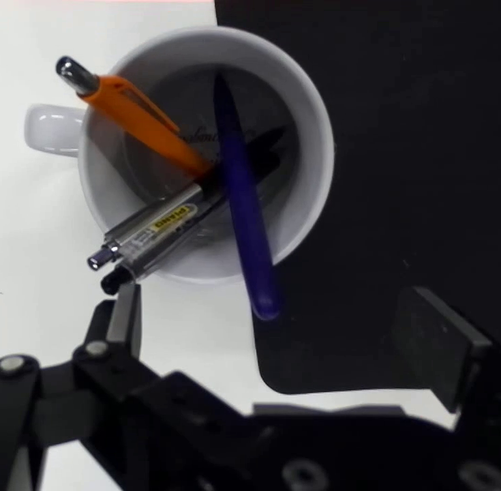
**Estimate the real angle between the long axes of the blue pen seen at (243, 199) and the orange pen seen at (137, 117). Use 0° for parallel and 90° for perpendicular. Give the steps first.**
Ends: lower (269, 320); upper (216, 75)
Axis, upper to lower (right, down, forward): [0.16, 0.79, -0.59]
Other ends: right (207, 171); left (60, 59)
Other axis, left to right: [0.39, 0.23, 0.89]
Result: 74°

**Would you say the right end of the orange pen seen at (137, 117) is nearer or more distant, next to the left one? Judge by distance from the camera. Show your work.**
Ends: right (207, 171); left (60, 59)
Axis, left to right (right, down, forward): [0.39, 0.23, 0.89]
Result: More distant

